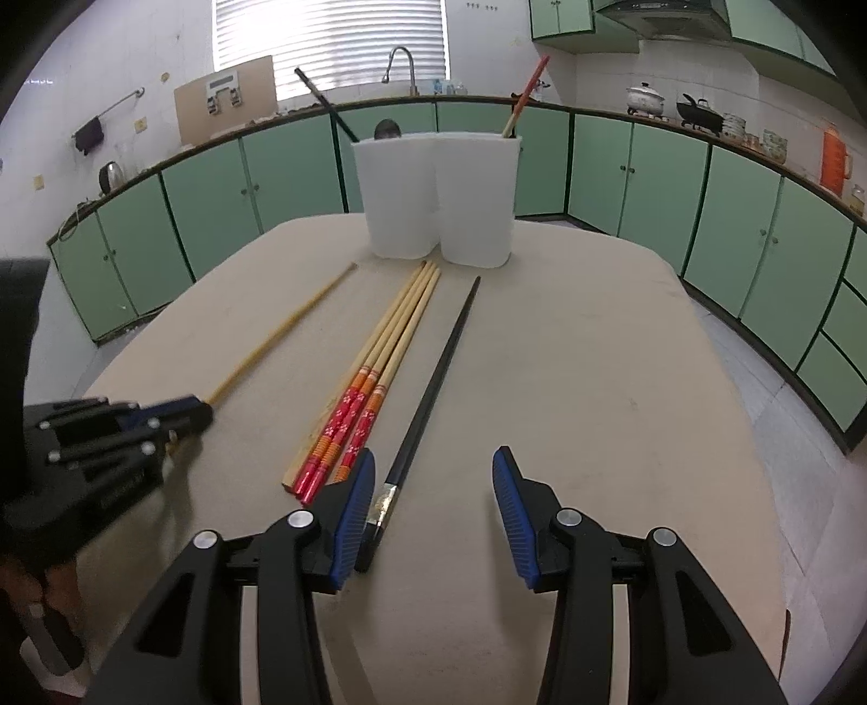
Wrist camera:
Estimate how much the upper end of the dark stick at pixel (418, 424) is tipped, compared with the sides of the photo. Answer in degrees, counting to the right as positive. 23
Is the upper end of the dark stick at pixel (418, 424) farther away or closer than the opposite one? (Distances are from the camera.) farther away
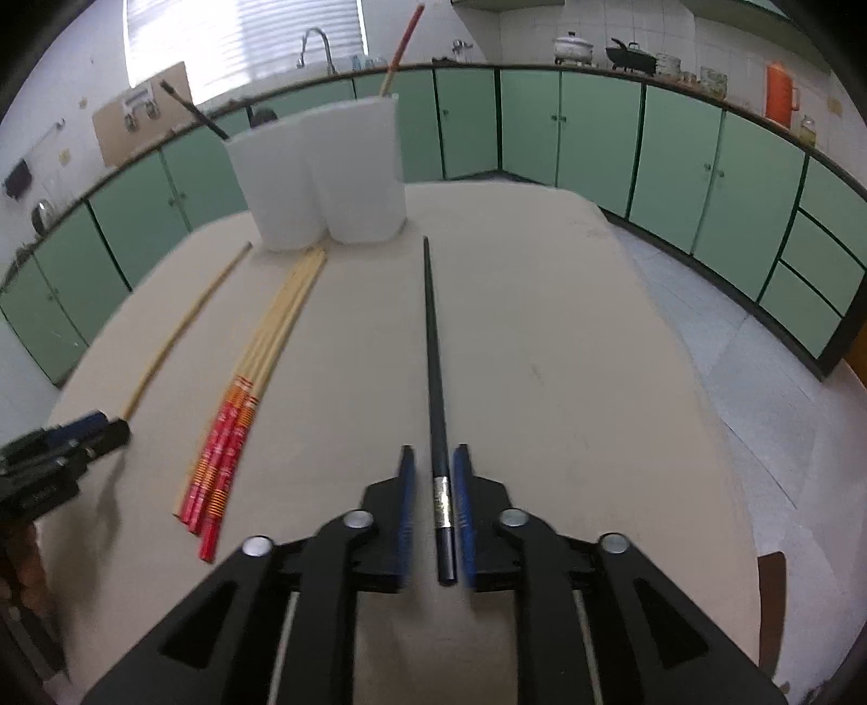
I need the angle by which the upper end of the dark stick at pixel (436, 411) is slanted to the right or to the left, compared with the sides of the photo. to the left by 4°
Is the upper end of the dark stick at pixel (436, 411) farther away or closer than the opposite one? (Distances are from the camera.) farther away
